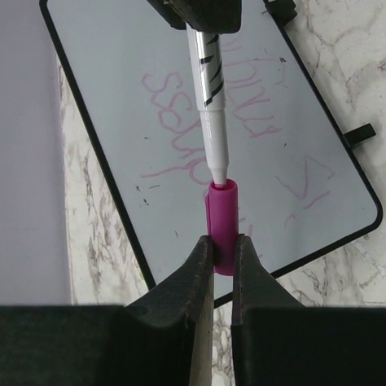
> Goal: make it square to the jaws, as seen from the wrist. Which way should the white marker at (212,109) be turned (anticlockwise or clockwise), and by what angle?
Turn it clockwise by 5°.
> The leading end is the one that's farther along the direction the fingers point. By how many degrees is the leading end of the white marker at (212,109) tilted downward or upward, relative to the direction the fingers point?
Up by 66°.
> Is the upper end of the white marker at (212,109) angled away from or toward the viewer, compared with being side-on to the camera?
Toward.
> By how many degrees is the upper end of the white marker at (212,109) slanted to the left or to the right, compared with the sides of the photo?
Left by 7°.
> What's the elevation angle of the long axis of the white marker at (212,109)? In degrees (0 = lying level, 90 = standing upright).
20°.
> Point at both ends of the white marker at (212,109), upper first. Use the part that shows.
(202,25) and (220,185)
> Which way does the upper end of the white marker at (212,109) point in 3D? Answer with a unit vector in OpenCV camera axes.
[-0.14, -0.90, -0.41]
